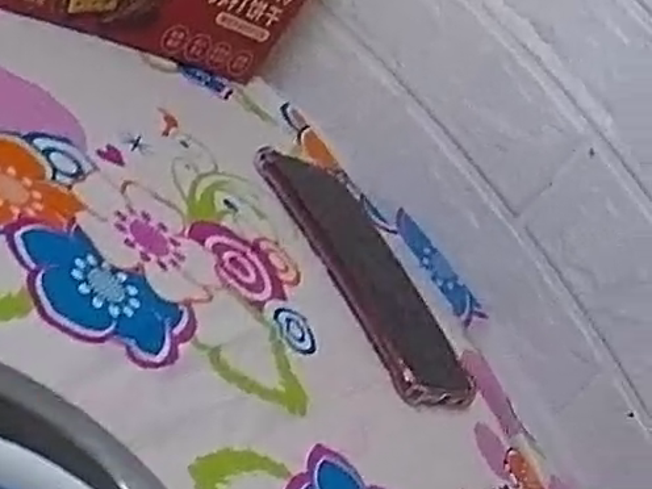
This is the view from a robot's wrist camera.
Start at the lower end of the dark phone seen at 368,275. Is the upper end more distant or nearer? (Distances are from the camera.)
More distant.
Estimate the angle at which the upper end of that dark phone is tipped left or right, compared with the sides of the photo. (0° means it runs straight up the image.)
Left by 33 degrees.
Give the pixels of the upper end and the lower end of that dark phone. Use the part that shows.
274,140 and 451,417
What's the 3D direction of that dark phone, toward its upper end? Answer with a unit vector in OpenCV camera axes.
x=-0.52, y=-0.73, z=0.43
